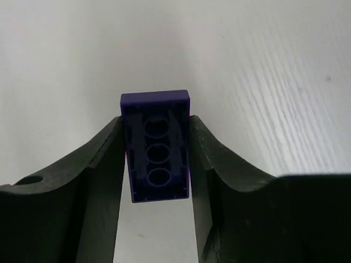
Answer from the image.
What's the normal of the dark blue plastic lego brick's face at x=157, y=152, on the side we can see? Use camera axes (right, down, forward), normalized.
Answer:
(0.10, 0.59, -0.80)
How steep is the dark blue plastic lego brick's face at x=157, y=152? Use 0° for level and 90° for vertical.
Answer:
33 deg.
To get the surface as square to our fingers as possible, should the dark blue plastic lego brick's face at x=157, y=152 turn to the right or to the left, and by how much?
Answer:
Turn it 5 deg left.
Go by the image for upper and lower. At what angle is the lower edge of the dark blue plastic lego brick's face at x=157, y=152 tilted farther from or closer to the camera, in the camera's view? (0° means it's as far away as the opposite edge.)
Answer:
40 deg farther.
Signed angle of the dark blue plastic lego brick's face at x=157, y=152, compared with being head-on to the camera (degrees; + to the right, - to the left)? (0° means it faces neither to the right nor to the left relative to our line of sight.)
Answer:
4
